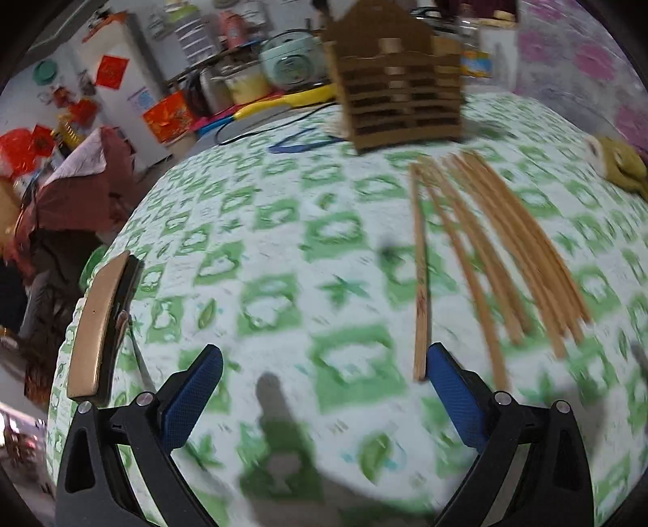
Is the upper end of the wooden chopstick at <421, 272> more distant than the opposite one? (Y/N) Y
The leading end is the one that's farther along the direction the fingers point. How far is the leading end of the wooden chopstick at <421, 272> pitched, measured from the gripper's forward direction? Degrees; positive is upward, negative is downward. 39
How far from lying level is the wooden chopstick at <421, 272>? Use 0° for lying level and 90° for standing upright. 0 degrees
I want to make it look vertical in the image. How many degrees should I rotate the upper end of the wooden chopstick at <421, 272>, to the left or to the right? turn it 2 degrees to the right
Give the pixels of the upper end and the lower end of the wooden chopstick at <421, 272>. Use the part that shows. <411, 165> and <419, 381>
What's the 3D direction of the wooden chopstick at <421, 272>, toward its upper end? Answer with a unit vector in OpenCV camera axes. (0.20, -0.77, 0.61)
